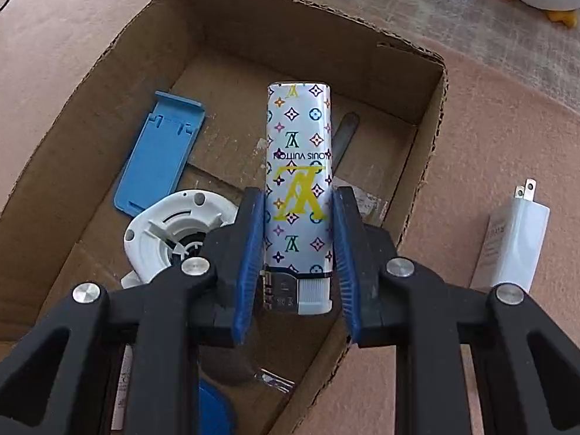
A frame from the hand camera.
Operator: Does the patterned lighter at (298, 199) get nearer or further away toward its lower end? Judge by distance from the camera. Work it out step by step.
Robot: Ends: lower (293, 314); upper (302, 82)
Axis, upper to lower (right, down, forward): (-0.05, 0.99, -0.10)
Result: nearer
